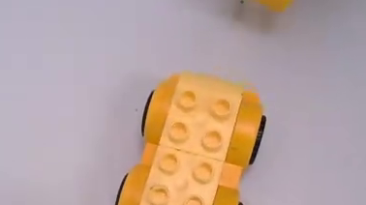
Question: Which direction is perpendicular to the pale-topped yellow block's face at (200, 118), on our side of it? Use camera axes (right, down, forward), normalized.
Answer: (-0.04, -0.43, -0.90)

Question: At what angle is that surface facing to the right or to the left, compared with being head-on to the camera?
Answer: 0 degrees

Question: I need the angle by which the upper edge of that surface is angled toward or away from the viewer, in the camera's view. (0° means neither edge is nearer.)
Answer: away from the viewer by 23 degrees

